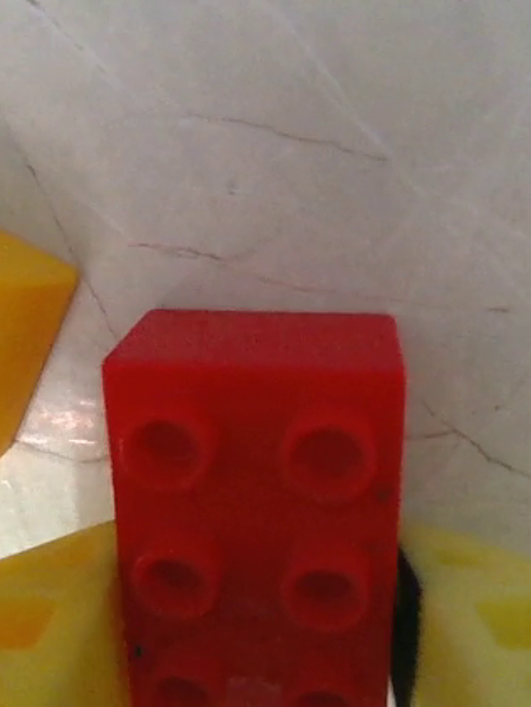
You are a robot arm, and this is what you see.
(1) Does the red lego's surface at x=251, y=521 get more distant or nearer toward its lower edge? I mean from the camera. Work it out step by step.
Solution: Normal (right, down, forward): (-0.07, 0.33, -0.94)
Result: More distant.
